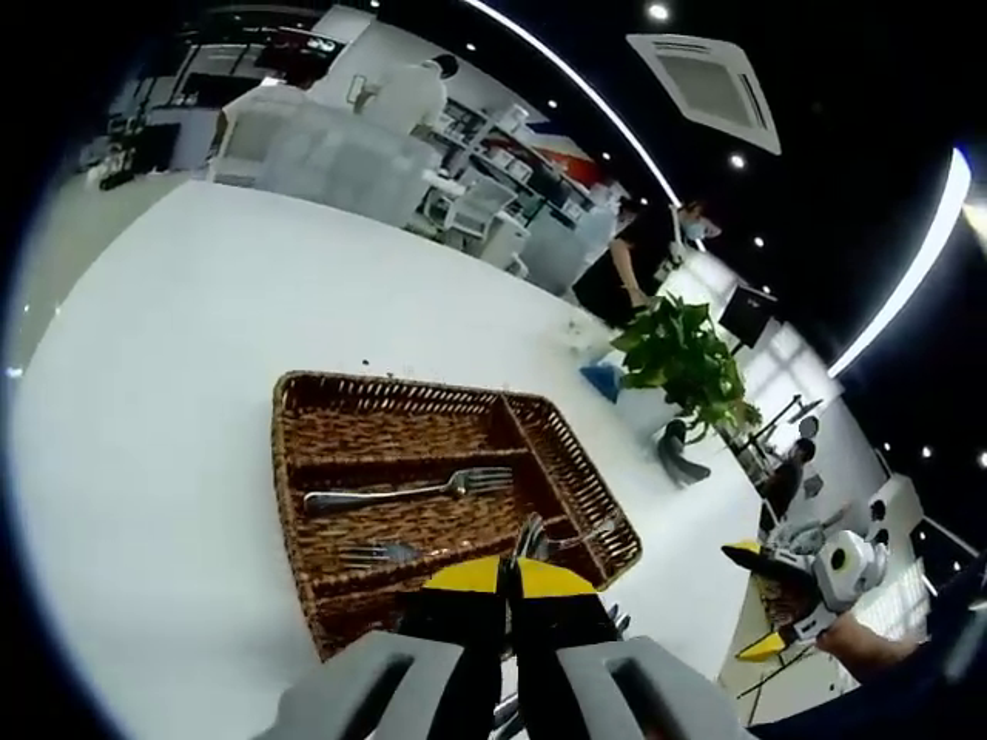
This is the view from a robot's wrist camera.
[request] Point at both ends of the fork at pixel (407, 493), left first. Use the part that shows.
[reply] (304, 505) and (512, 475)
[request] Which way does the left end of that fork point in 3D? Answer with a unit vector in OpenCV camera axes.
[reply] [-0.76, -0.07, -0.64]
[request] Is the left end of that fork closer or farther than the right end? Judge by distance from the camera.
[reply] Closer
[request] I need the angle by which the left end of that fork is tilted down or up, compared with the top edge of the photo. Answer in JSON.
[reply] {"direction": "down", "degrees": 8}
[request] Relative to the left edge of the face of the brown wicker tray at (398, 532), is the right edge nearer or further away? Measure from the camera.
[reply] Further away
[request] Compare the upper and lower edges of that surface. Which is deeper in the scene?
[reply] The upper edge
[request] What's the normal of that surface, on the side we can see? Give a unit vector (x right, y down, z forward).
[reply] [0.54, -0.69, -0.47]
